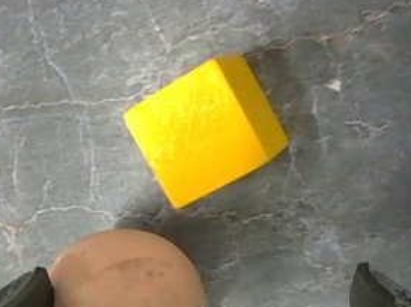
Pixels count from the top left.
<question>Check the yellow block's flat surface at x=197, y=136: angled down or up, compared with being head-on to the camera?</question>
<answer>Down</answer>
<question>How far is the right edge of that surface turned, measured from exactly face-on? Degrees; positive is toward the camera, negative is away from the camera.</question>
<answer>17</answer>
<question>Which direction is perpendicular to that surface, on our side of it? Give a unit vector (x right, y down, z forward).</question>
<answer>[-0.28, 0.19, -0.94]</answer>
